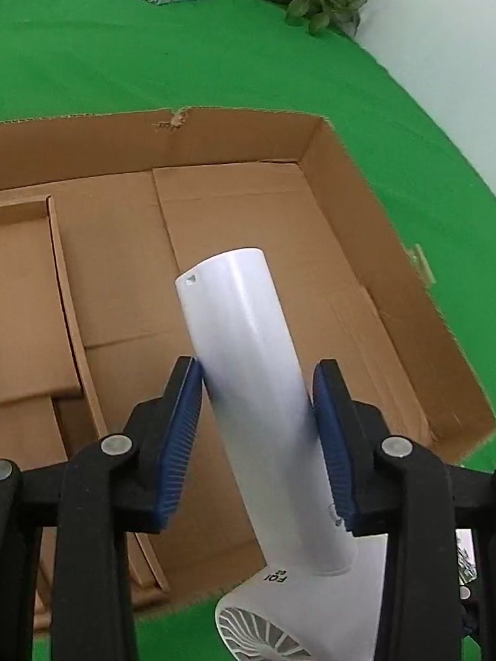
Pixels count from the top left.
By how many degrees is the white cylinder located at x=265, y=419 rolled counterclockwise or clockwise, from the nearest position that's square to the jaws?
CCW by 18 deg

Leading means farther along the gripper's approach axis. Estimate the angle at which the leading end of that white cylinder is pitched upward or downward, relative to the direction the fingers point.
Up by 59 deg

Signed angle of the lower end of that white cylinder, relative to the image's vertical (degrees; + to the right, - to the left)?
16

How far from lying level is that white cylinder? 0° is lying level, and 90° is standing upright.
13 deg

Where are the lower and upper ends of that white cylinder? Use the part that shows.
x=315, y=580 and x=219, y=254

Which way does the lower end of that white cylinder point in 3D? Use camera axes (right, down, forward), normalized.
(0.27, 0.96, -0.10)

